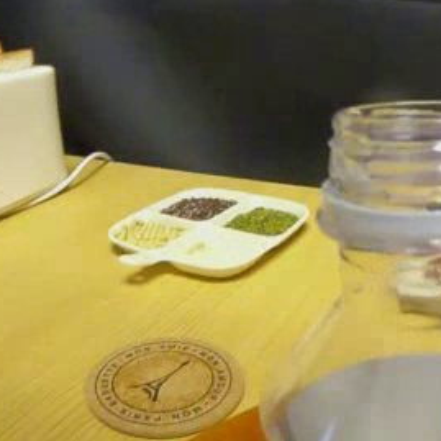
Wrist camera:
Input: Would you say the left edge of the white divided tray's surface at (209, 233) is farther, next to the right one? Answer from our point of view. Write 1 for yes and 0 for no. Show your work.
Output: Normal (right, down, forward): x=-0.08, y=-0.91, z=-0.42
Result: 1
